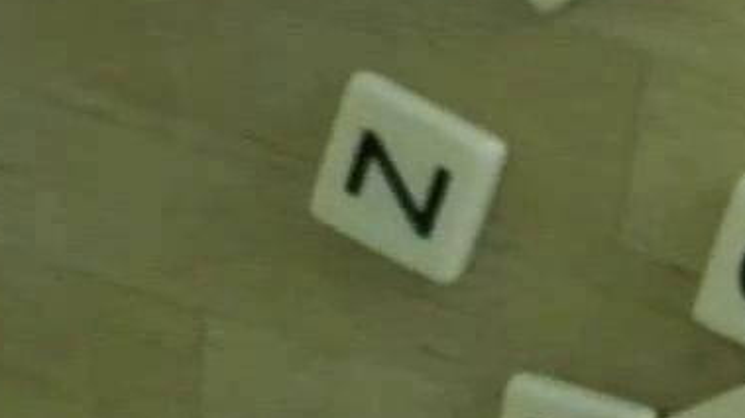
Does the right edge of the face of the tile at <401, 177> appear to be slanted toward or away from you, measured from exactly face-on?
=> toward
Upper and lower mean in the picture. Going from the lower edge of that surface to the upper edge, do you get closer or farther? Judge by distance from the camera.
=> closer
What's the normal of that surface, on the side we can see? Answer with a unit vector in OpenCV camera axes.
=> x=-0.49, y=0.16, z=-0.86
